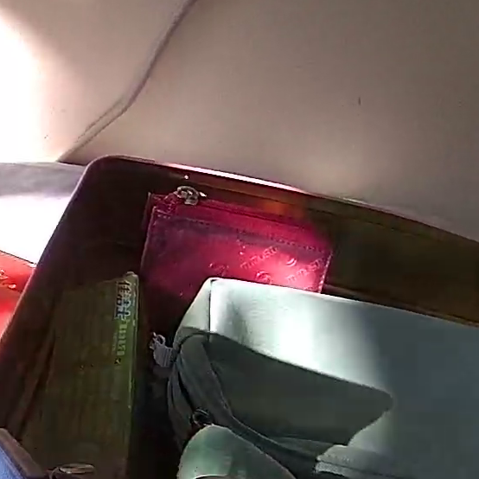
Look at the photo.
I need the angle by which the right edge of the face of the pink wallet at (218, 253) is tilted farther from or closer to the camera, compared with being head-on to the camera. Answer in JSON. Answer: {"direction": "farther", "degrees": 7}
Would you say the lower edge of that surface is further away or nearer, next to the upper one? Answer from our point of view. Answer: further away
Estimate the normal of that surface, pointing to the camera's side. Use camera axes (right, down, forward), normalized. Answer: [0.15, 0.25, -0.96]
